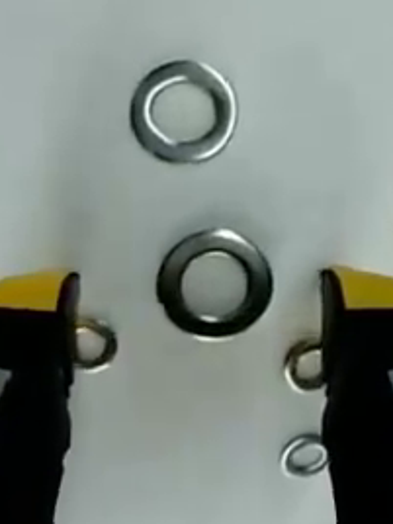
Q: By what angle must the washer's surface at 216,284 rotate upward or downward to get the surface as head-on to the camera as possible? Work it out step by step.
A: Normal (right, down, forward): (0.00, 0.08, -1.00)
Result: Turn it 8 degrees up
